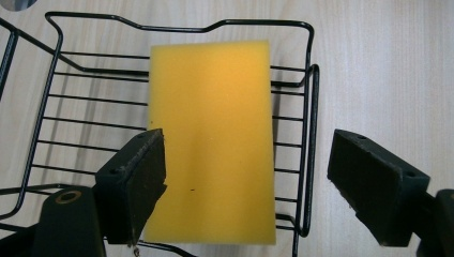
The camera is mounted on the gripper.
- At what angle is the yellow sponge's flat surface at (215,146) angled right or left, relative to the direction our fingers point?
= 6 deg left.
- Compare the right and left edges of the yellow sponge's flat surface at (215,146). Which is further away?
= Left.
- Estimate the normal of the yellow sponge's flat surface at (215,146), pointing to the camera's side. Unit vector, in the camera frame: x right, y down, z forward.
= (-0.10, -0.13, -0.99)
